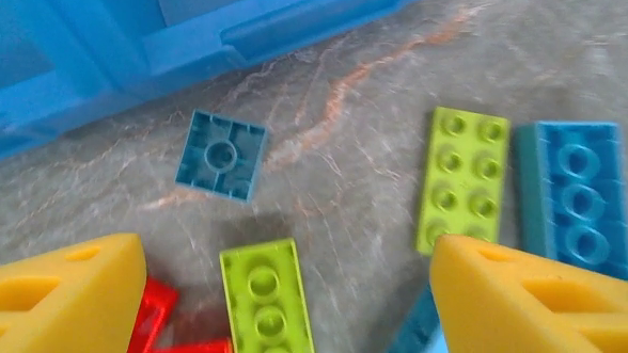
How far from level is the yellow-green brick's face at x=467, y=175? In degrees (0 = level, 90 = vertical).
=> 2 degrees.
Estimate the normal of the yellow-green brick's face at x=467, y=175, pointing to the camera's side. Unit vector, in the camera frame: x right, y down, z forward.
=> [0.03, 0.02, -1.00]
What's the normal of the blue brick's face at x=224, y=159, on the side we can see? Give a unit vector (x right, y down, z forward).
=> [0.03, -0.02, -1.00]
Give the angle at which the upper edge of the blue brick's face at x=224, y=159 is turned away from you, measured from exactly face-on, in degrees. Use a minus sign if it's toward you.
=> 4
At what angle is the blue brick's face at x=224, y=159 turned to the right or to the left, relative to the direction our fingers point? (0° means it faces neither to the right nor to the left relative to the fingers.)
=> 2 degrees left.
